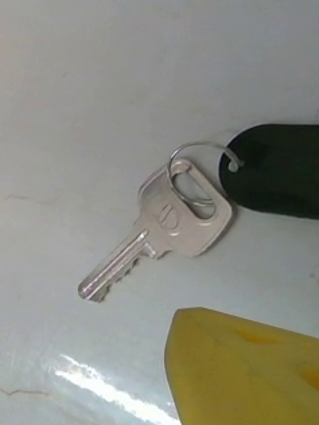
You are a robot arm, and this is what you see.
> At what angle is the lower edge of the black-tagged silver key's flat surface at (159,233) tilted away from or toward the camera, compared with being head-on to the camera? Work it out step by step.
Normal (right, down, forward): [-0.47, -0.02, -0.88]
Result: 0°
